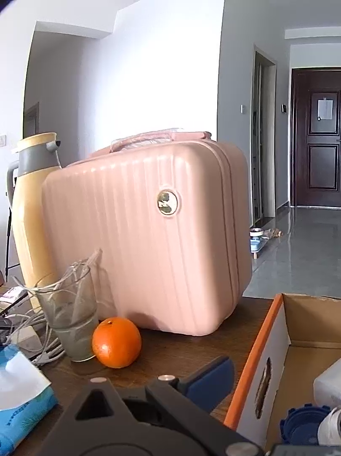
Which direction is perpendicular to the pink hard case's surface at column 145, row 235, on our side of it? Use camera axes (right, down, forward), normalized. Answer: x=-0.50, y=0.29, z=-0.81
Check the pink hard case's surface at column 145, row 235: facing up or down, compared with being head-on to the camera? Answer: Down.
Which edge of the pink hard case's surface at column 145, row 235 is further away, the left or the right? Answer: Left.
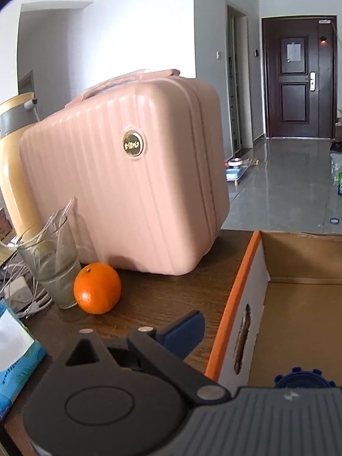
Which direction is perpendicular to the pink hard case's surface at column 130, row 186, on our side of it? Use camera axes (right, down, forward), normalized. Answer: x=-0.43, y=0.52, z=-0.74
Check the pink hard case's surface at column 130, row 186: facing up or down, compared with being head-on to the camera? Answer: Down.
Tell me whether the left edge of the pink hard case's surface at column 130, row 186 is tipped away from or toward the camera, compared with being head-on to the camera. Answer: Away.
